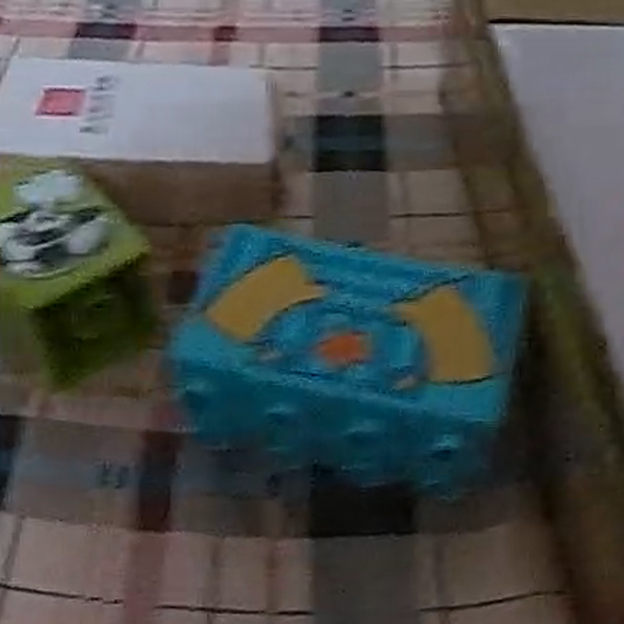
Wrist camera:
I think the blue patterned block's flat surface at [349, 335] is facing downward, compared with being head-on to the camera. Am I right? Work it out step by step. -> Normal (right, down, forward): x=0.01, y=-0.59, z=-0.81
Result: no
